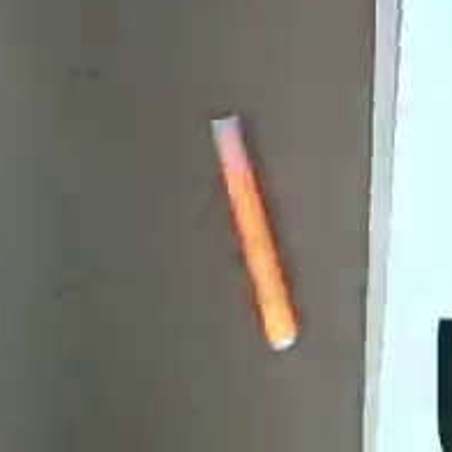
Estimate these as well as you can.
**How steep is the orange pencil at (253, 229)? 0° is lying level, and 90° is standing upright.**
2 degrees

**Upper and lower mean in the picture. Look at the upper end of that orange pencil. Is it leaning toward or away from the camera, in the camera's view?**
Toward the camera

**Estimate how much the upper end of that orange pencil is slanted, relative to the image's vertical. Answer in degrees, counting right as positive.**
-15

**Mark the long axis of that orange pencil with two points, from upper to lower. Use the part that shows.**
(222, 116) and (286, 348)

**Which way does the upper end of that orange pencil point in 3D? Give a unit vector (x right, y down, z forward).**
x=-0.26, y=-0.93, z=-0.26

